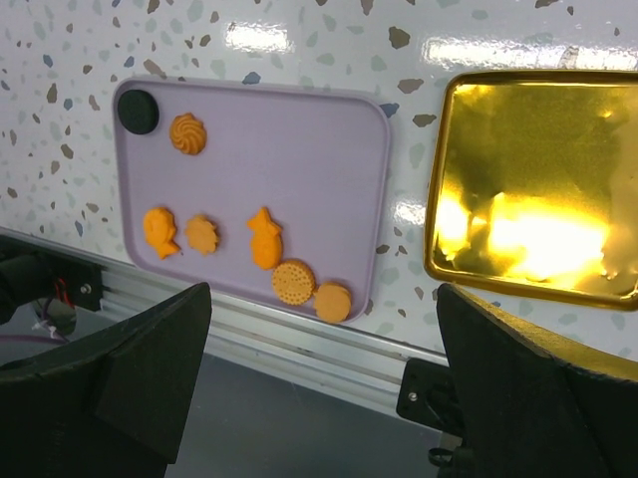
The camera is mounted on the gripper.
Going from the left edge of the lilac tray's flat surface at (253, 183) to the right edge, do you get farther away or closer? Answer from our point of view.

closer

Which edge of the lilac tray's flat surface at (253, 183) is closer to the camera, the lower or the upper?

upper

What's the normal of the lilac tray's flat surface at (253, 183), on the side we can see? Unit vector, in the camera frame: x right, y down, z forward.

[-0.36, 0.27, -0.89]

